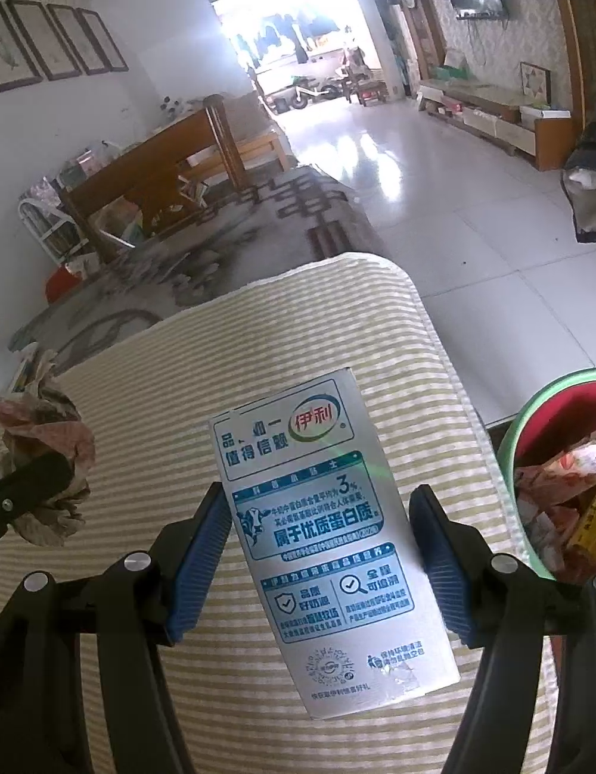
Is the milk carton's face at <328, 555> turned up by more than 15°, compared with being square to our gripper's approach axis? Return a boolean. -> True
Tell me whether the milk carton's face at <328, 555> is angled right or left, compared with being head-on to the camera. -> Left.
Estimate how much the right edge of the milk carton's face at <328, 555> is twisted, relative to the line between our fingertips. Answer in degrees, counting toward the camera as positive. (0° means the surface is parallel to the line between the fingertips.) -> 9
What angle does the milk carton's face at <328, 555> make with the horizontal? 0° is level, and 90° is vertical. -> 20°.
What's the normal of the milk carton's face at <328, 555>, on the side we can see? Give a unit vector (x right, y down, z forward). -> [-0.22, -0.30, -0.93]
